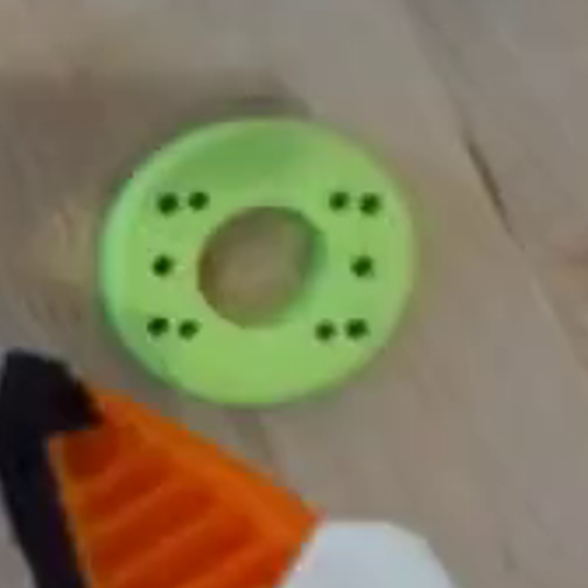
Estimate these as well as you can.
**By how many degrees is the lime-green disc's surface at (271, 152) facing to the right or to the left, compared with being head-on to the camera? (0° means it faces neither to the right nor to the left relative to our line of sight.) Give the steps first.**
Normal (right, down, forward): [0.31, 0.17, -0.94]
Result: Right by 17 degrees.

